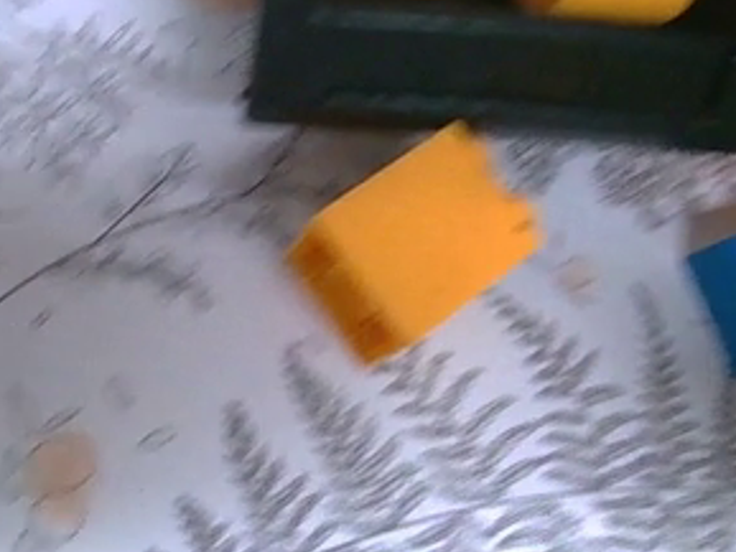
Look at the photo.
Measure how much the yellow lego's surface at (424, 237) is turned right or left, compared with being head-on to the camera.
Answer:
20° right
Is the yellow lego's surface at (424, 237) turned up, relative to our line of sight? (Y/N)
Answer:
Y
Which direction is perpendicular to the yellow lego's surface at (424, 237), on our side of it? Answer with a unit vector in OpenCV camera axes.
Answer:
x=0.27, y=-0.23, z=-0.93
